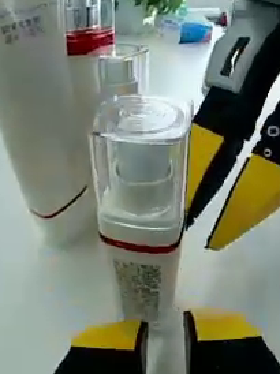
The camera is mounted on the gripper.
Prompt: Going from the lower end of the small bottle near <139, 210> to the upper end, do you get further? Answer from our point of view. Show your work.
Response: Ends: upper <132, 95>; lower <150, 324>
Axis, lower to upper (right, down, forward): (-0.06, -0.85, -0.53)
Result: no

